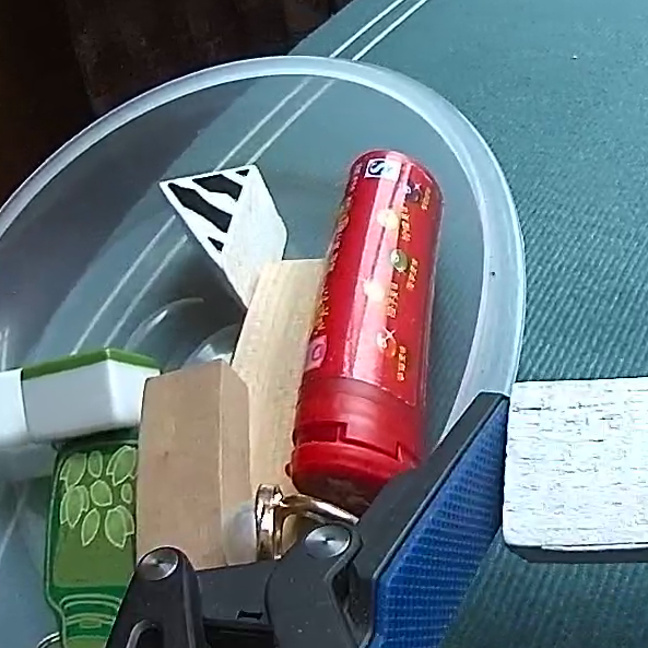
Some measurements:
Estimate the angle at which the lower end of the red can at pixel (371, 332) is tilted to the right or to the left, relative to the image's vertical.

8 deg to the left

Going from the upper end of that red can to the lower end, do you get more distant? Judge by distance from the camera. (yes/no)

no

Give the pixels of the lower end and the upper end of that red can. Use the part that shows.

(356, 512) and (405, 154)

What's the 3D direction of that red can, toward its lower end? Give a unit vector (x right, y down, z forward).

x=-0.19, y=0.80, z=-0.57

